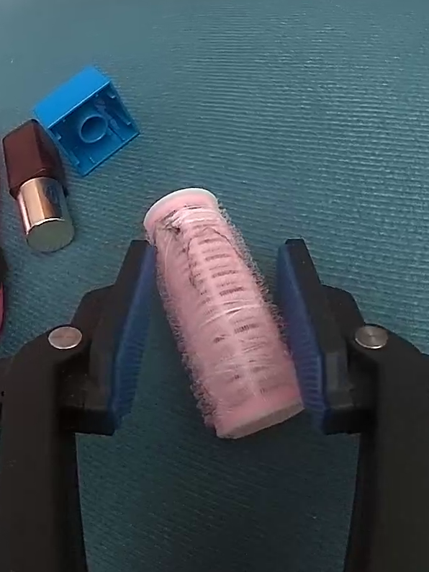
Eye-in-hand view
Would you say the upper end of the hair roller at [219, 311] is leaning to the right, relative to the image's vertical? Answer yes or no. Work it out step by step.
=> Ends: upper [181, 189]; lower [260, 431]
Result: No.
